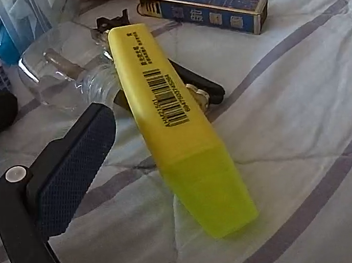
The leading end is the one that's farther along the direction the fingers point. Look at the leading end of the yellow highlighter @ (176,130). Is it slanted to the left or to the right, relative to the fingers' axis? To the left
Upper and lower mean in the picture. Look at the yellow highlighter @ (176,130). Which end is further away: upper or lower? The upper end
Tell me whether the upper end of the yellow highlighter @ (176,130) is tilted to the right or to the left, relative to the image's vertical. To the left
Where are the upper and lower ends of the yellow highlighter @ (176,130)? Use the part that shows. (124,23) and (236,230)
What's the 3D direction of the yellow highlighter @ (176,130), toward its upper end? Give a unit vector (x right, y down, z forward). x=-0.42, y=-0.81, z=0.42
